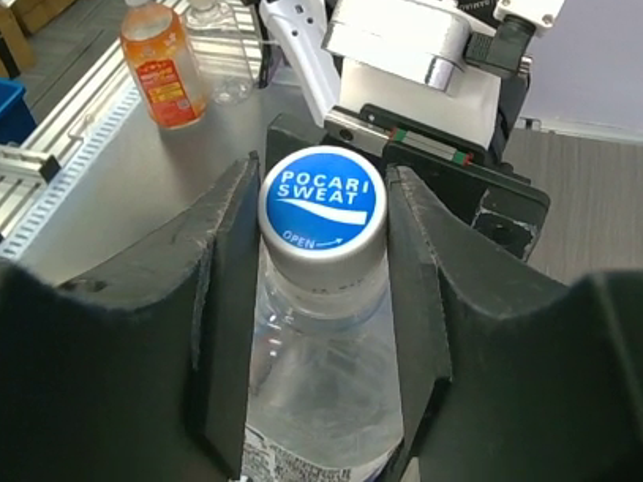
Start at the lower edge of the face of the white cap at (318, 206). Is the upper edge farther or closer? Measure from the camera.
Farther.
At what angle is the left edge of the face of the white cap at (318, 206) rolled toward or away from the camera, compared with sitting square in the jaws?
Away by 2°.
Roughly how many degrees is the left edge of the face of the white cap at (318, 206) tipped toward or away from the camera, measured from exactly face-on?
Away by 4°.
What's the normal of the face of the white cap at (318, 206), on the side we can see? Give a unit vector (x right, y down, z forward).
(-0.05, -0.39, -0.92)
